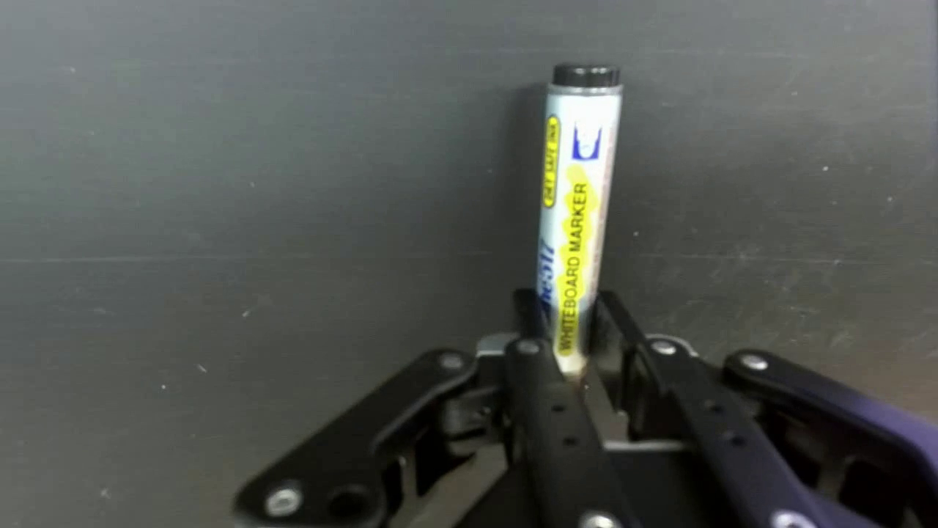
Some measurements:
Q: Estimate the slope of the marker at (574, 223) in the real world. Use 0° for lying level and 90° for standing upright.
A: 1°.
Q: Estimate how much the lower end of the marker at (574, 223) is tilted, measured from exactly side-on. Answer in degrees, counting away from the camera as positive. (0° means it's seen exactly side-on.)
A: 23
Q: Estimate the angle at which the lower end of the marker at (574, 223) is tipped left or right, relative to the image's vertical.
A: 4° left.
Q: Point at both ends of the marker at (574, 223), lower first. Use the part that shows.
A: (562, 374) and (587, 64)
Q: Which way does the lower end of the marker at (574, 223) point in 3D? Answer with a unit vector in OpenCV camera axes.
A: x=0.01, y=0.90, z=0.43
